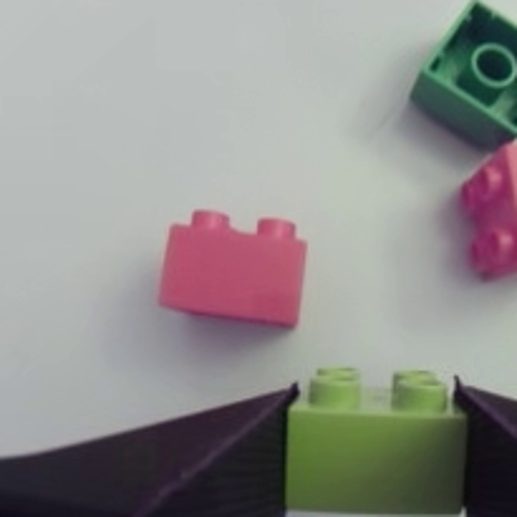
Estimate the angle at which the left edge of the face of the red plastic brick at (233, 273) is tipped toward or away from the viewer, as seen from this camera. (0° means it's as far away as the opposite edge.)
7 degrees away

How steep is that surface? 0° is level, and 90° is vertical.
1 degree

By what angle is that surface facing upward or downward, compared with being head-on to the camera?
8 degrees up

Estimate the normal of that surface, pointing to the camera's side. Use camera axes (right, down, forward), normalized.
x=-0.07, y=-0.17, z=-0.98

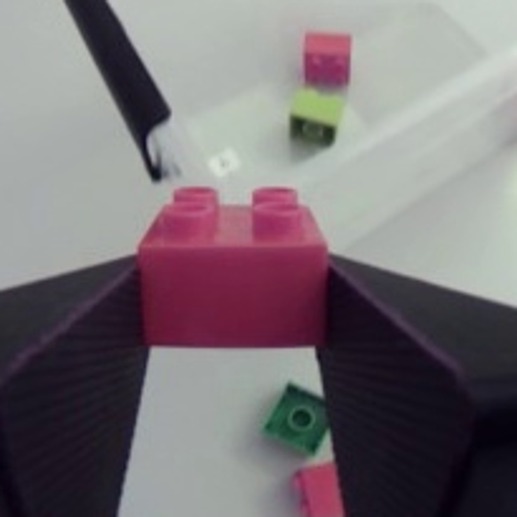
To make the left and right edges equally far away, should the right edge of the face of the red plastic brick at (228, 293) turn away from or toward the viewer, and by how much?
0 degrees

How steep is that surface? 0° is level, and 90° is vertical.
39 degrees

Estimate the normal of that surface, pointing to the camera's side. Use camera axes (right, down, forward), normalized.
x=0.06, y=0.32, z=-0.94

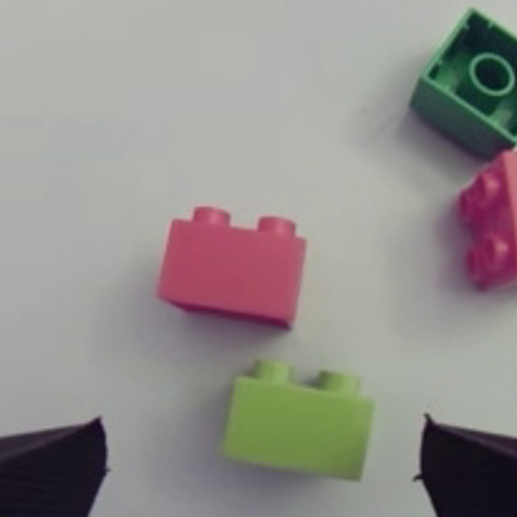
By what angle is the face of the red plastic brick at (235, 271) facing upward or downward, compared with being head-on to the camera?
10 degrees up

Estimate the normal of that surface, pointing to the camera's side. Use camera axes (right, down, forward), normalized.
x=-0.06, y=-0.19, z=-0.98

